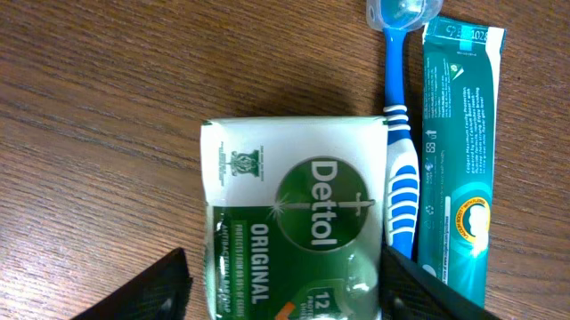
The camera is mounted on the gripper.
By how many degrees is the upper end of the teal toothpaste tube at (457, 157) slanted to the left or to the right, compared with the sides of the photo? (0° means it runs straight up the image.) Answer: 0°
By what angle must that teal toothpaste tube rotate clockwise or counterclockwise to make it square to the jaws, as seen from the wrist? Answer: Turn it CCW by 2°
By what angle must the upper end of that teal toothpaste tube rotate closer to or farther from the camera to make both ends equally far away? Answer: Turn it closer to the camera by 5°
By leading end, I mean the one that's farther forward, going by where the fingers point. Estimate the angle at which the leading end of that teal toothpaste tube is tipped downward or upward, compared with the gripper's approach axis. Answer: Up by 61°
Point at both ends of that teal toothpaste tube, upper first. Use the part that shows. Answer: (458, 12) and (456, 300)
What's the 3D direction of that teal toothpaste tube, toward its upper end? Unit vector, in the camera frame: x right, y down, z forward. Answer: x=0.04, y=-1.00, z=0.05
